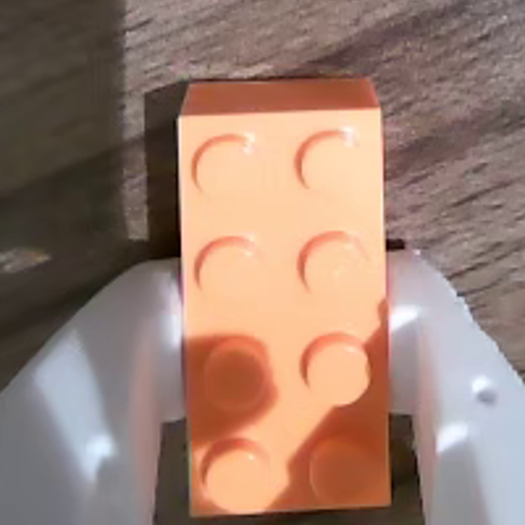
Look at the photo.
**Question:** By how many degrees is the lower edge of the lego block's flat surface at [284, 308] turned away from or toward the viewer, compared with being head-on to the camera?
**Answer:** 23 degrees away.

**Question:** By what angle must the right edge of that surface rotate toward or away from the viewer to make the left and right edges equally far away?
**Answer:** 0 degrees.

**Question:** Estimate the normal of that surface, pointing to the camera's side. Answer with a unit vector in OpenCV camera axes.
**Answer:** [-0.03, 0.34, -0.94]

